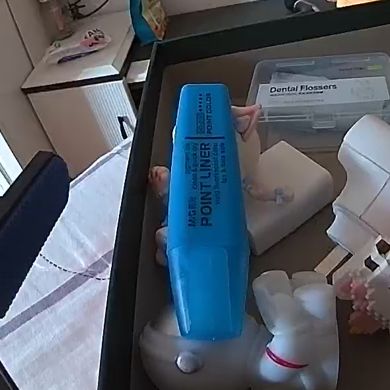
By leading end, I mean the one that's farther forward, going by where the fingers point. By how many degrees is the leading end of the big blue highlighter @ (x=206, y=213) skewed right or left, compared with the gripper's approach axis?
4 degrees left
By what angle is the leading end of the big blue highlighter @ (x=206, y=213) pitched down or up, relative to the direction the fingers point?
24 degrees up
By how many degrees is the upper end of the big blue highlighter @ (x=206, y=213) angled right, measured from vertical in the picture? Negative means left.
-3
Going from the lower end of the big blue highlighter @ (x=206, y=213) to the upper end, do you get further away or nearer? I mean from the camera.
further away
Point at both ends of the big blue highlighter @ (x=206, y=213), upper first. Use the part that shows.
(x=201, y=84) and (x=213, y=339)
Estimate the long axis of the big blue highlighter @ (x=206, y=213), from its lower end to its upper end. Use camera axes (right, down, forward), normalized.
x=-0.02, y=-0.88, z=0.48
